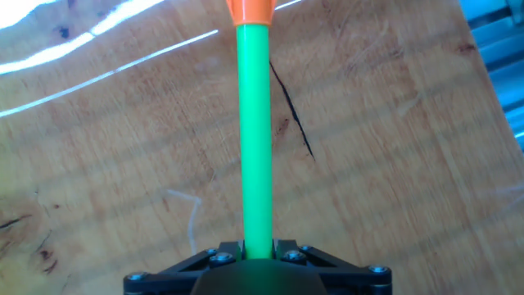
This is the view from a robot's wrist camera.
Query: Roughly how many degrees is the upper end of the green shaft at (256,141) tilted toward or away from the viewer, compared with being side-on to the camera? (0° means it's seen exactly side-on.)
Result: 5° toward
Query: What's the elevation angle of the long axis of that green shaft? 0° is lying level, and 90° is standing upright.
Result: 5°
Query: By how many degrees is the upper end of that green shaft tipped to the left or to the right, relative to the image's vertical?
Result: 1° left
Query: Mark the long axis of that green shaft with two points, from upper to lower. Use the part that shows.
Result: (254,24) and (259,258)
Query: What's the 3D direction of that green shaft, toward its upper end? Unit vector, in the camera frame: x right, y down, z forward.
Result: (-0.02, -1.00, -0.09)
